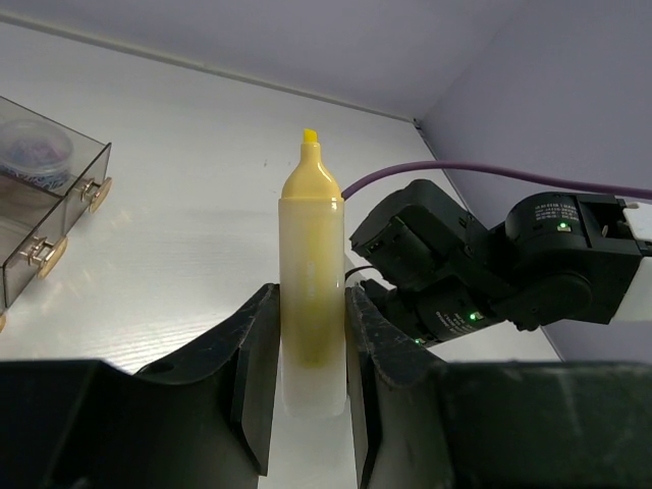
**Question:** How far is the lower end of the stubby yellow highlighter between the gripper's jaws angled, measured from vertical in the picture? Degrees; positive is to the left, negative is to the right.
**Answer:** -1

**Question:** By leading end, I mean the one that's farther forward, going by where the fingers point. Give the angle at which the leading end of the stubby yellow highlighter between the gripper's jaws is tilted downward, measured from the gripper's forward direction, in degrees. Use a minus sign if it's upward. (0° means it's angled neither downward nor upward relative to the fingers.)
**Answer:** -43

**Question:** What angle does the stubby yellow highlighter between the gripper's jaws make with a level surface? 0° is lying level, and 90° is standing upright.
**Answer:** 36°

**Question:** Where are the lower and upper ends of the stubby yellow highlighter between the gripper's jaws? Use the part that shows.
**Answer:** (315, 417) and (311, 129)

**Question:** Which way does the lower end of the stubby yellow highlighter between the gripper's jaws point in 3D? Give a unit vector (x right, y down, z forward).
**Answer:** [0.01, 1.00, 0.06]

